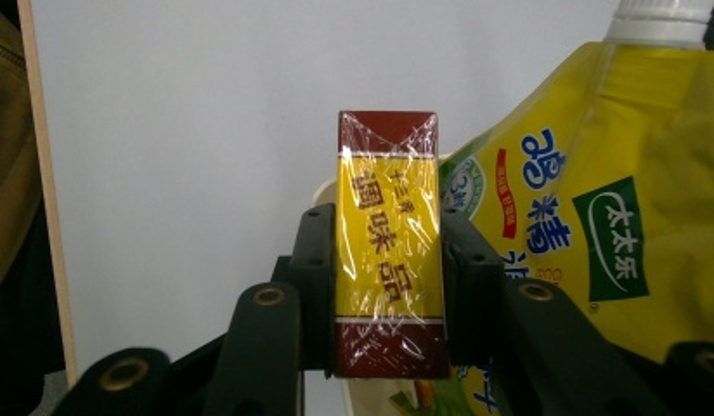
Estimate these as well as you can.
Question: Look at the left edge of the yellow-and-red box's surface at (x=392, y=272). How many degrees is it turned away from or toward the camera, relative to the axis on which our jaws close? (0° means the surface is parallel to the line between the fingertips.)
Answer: 0°

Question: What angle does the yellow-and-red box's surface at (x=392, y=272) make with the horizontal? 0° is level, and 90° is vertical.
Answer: 10°

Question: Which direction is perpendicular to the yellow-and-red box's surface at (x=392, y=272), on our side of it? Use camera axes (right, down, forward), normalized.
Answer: x=0.03, y=-0.23, z=-0.97

